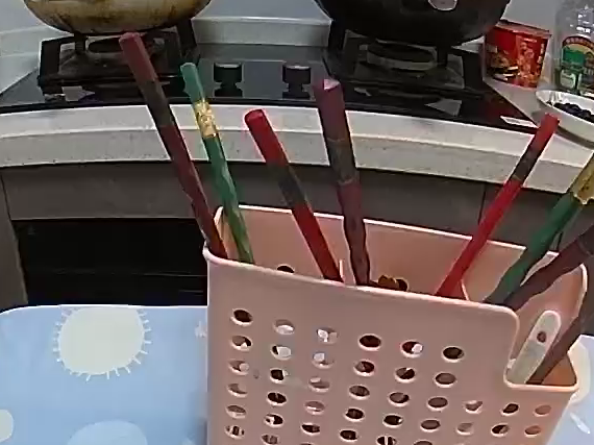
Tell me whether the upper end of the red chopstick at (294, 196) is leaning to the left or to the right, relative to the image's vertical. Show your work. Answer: Ends: upper (251, 110); lower (335, 282)
Result: to the left
